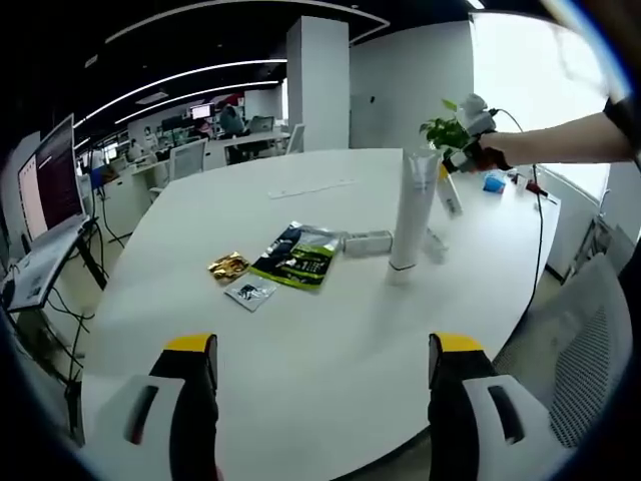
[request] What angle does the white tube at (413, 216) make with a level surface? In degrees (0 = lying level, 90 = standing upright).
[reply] 89°
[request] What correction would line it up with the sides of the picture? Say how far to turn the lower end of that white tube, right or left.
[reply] turn it 11° right
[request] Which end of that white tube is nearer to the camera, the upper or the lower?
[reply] upper
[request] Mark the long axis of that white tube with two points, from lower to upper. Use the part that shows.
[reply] (396, 284) and (423, 148)
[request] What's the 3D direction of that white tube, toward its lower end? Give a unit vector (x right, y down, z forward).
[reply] [0.02, 0.84, 0.55]
